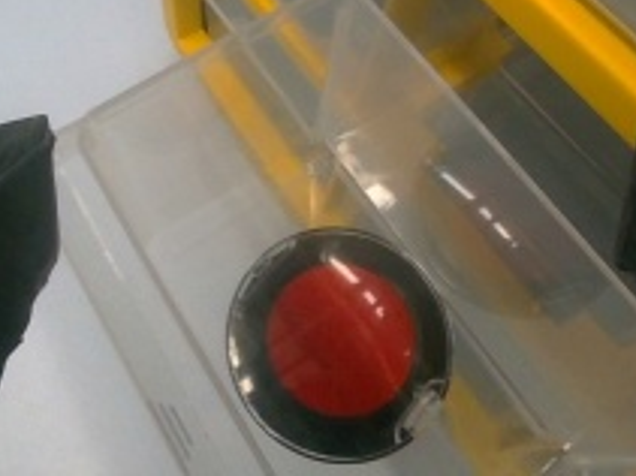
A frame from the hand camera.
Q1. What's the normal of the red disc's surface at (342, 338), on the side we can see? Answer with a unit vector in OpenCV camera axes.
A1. x=0.04, y=-0.27, z=-0.96

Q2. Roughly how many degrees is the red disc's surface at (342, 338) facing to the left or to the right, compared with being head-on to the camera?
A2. 4 degrees right

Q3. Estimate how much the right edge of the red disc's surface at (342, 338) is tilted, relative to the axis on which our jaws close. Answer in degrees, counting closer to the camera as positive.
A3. 2

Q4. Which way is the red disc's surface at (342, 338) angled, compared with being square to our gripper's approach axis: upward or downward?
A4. Up

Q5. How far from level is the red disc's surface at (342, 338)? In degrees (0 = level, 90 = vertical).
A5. 5 degrees

